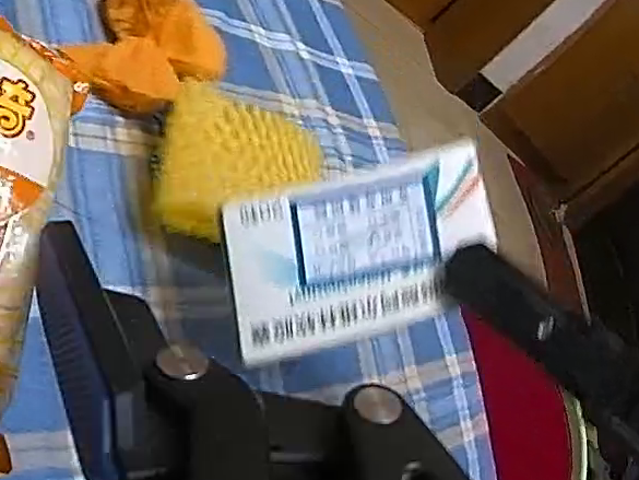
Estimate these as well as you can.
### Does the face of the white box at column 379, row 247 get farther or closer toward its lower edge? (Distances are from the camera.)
Closer

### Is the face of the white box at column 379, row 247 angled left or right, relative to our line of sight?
Right

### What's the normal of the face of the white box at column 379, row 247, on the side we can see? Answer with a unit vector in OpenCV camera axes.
x=0.19, y=-0.23, z=-0.96

